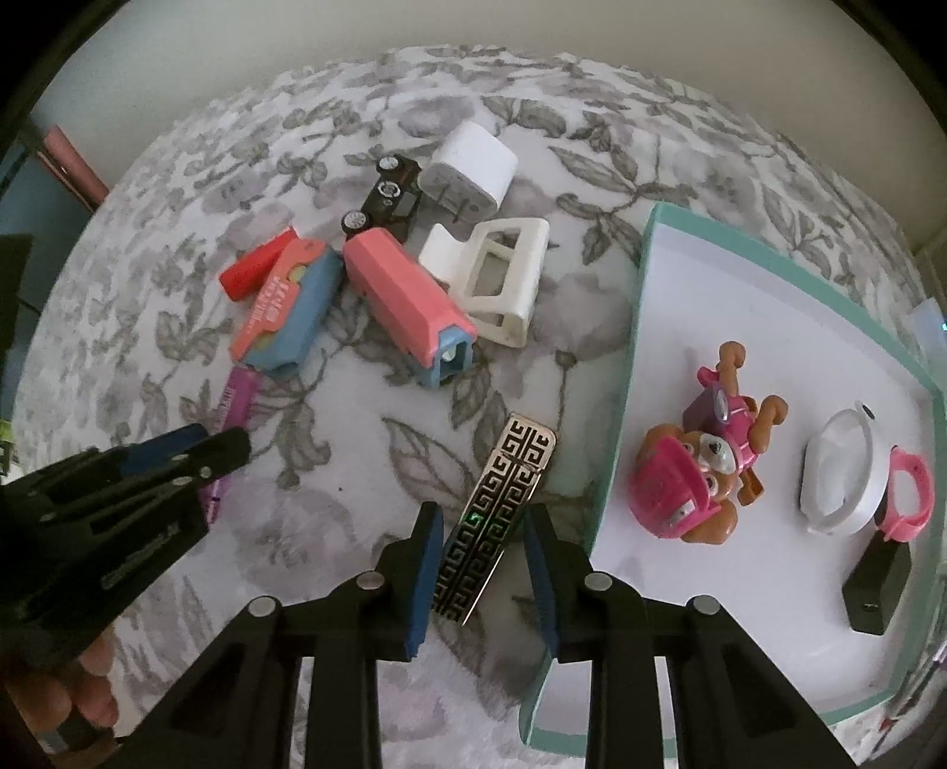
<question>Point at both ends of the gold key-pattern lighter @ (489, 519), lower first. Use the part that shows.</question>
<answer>(441, 616) and (534, 421)</answer>
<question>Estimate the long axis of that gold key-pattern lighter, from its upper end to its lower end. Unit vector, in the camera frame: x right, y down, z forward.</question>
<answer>[-0.43, 0.88, -0.21]</answer>
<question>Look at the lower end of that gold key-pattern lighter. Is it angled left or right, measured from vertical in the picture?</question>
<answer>left</answer>
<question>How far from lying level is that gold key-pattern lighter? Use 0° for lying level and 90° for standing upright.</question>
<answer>2°</answer>
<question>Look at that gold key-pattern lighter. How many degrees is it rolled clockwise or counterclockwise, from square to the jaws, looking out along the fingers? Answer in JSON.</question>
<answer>{"direction": "clockwise", "degrees": 27}</answer>
